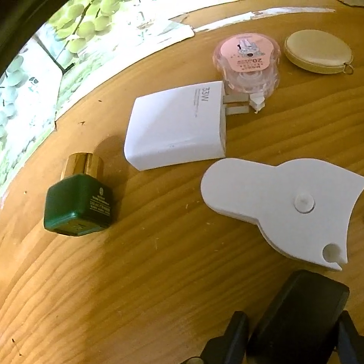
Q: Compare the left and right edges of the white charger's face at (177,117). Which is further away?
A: left
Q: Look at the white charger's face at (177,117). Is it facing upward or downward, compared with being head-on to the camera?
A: up
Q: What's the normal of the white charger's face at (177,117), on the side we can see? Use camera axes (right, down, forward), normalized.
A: x=-0.31, y=-0.30, z=-0.90
